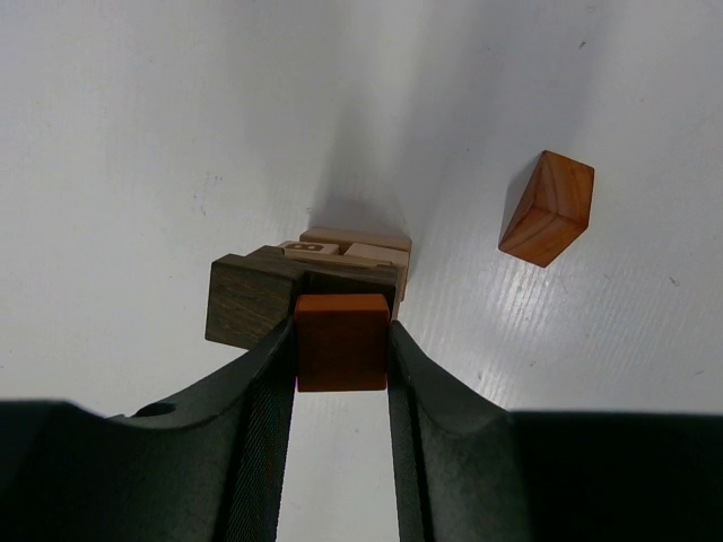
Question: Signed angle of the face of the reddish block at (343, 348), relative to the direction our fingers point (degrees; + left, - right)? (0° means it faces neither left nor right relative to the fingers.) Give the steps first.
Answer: Normal (right, down, forward): [0.04, 0.25, -0.97]
Fingers: [0.01, -0.77, 0.64]
Result: -3

